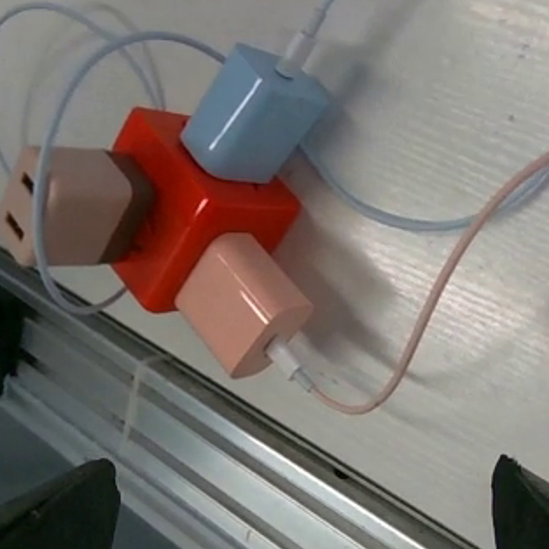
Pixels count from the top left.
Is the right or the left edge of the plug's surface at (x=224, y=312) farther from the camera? left
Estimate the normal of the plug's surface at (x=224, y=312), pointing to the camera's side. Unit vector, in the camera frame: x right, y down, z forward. [-0.62, 0.04, -0.79]
